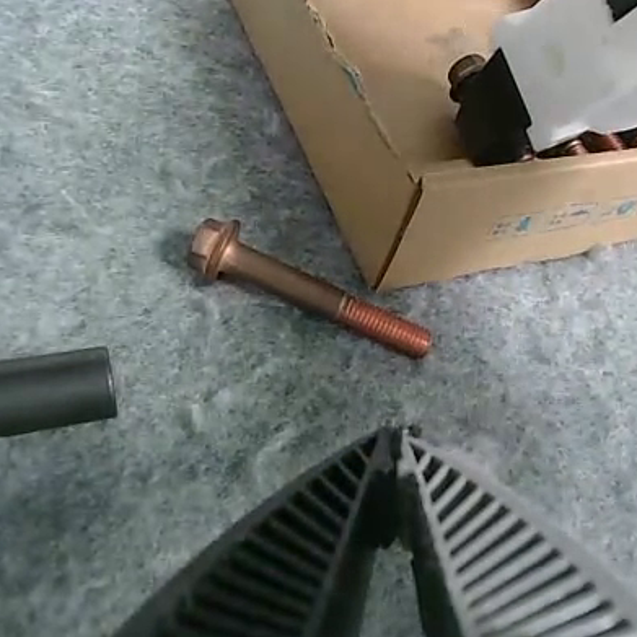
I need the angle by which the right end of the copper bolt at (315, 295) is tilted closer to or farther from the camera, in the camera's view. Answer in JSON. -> {"direction": "farther", "degrees": 2}
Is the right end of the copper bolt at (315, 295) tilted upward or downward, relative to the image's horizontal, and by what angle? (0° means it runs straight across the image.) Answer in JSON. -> {"direction": "down", "degrees": 24}
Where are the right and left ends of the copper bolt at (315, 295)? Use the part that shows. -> (430, 347) and (192, 239)
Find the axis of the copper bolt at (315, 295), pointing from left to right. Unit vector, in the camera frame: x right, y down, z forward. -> x=0.91, y=0.41, z=0.05
